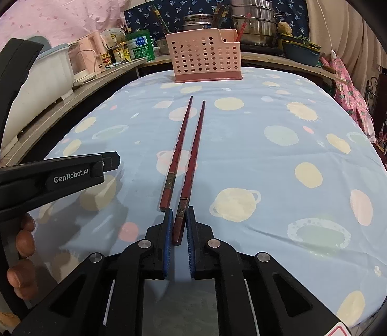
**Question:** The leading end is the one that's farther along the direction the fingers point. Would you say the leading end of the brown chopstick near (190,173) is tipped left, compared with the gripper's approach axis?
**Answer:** No.

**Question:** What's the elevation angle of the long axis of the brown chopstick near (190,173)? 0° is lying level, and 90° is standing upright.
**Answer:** 0°.

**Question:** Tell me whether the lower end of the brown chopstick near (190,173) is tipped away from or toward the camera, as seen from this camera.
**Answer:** Toward.

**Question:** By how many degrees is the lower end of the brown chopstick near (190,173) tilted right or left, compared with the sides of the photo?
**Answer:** Left by 11°.

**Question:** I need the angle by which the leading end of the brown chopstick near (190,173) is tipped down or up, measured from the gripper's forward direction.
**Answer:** Up by 35°.

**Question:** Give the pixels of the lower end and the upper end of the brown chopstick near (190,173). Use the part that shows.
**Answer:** (174,245) and (204,100)

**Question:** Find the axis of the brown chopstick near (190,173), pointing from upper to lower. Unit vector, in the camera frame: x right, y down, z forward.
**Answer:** x=-0.14, y=0.73, z=-0.67

